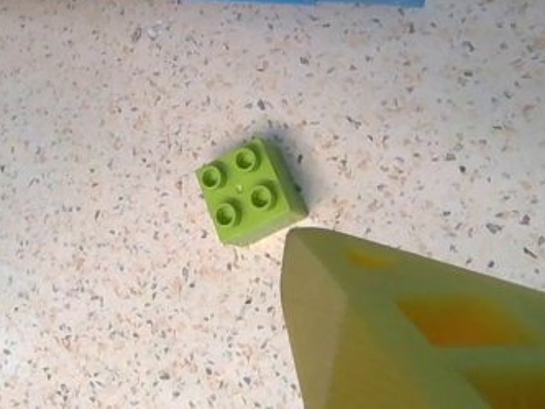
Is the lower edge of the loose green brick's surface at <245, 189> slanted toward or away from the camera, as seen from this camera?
Toward.
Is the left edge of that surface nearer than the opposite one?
No.
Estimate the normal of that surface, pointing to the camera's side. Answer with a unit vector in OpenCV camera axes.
(-0.40, -0.13, -0.91)
